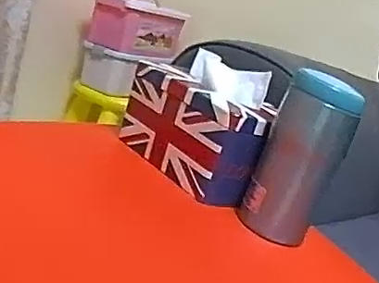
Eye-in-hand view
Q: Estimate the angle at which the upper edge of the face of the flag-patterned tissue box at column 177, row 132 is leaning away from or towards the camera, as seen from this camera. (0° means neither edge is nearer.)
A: 6 deg away
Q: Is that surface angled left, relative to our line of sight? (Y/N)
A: Y
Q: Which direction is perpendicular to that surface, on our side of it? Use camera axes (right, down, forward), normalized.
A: [-0.77, -0.06, -0.63]
